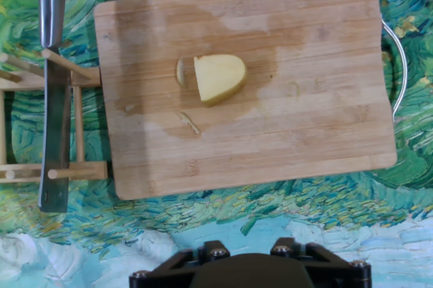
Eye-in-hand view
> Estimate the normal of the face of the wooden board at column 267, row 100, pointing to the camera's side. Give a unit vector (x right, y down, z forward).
[-0.11, -0.01, -0.99]
